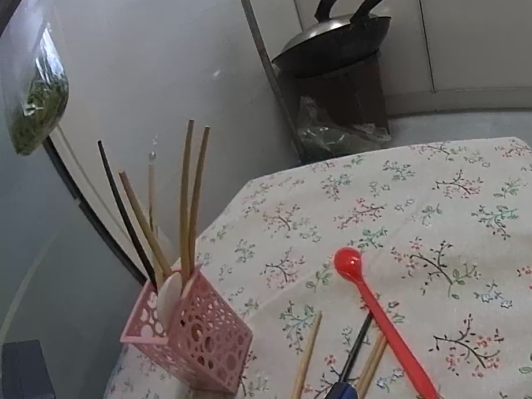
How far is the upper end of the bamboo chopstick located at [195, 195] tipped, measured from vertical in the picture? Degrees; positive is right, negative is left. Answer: 7
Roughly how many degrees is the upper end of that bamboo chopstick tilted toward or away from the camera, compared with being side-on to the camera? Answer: toward by 19°
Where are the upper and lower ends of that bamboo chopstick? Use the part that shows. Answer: [207, 125] and [190, 266]
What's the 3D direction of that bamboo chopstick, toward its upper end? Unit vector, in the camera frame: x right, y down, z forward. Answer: x=0.16, y=-0.94, z=-0.30
